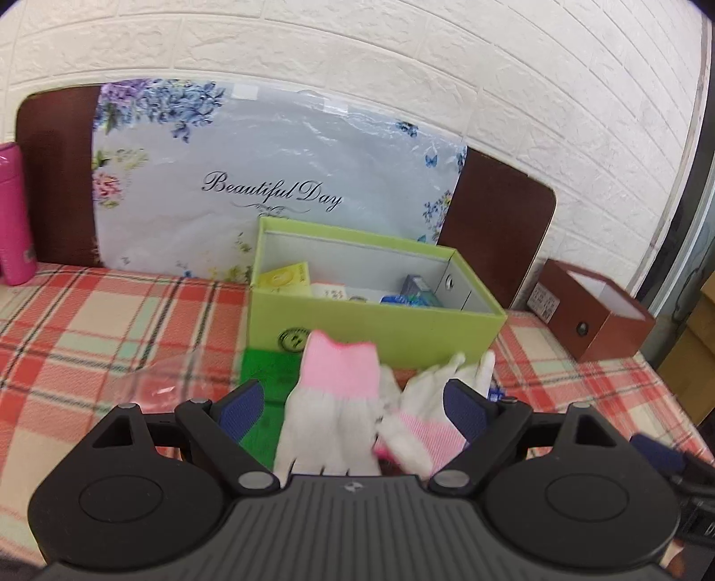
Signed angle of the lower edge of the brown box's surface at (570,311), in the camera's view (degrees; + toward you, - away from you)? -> 4
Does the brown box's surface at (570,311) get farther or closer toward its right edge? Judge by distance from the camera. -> Closer.
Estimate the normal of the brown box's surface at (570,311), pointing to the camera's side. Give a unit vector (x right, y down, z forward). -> [-0.94, -0.09, -0.34]
